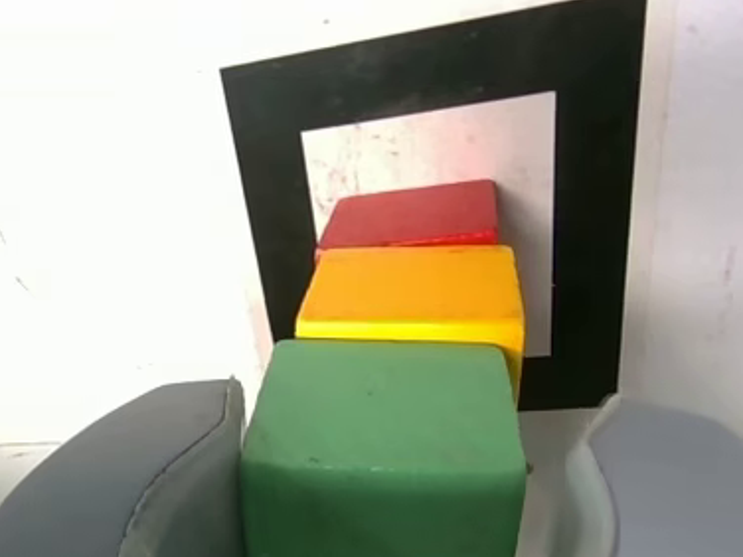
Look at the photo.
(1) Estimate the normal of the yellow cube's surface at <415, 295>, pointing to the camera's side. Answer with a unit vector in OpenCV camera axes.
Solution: (-0.04, -0.92, -0.39)
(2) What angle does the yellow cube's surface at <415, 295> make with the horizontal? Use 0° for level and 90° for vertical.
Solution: 89 deg
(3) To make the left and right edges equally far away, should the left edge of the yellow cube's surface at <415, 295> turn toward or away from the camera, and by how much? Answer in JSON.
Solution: {"turn": "toward", "degrees": 2}
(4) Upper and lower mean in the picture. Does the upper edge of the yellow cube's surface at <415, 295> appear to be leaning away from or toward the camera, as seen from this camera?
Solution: away
